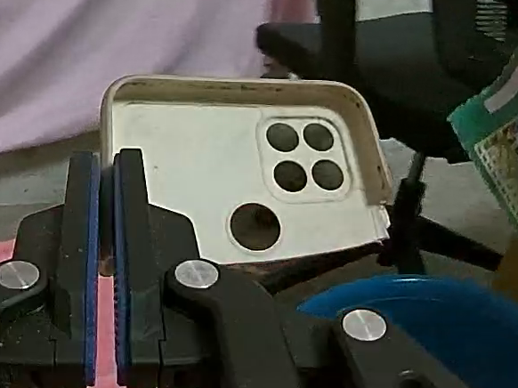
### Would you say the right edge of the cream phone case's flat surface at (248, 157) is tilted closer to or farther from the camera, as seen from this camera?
Farther.

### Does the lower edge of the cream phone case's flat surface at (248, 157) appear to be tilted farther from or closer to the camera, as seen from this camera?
Closer.

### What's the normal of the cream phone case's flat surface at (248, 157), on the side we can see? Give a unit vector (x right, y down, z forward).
(0.33, -0.36, -0.87)

